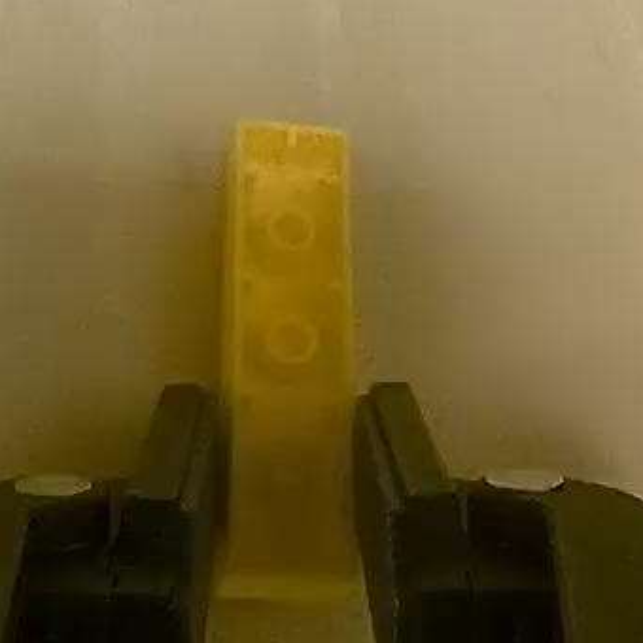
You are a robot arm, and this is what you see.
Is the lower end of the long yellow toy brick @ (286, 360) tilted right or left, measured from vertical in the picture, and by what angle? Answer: 1 deg right
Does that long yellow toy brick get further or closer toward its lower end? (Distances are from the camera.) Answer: closer
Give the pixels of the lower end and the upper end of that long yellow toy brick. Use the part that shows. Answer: (291, 598) and (281, 121)
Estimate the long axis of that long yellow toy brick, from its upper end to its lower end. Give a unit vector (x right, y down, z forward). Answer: [0.03, 0.79, -0.61]
